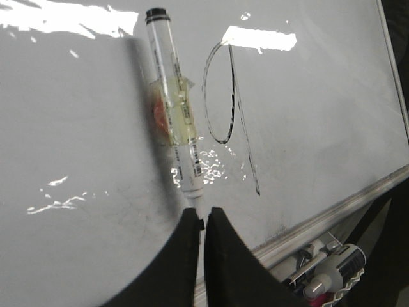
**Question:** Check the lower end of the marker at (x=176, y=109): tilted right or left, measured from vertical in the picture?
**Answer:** Right

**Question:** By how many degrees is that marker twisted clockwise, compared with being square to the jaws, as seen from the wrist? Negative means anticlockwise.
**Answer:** -15

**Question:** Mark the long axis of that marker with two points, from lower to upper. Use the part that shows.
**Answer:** (x=197, y=202) and (x=154, y=8)

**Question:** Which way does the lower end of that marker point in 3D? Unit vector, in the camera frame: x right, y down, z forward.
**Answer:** [0.22, 0.98, 0.04]

